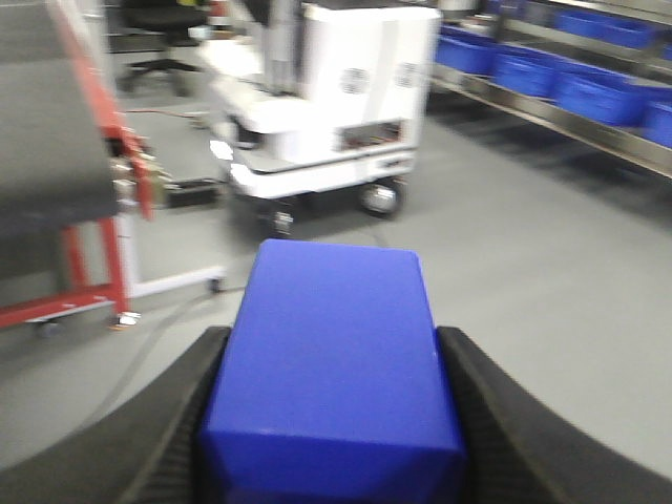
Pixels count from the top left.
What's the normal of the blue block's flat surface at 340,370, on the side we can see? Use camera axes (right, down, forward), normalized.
[0.07, -0.89, -0.44]
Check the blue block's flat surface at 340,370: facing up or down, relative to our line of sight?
Up
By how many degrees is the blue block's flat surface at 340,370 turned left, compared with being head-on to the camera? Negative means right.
-6
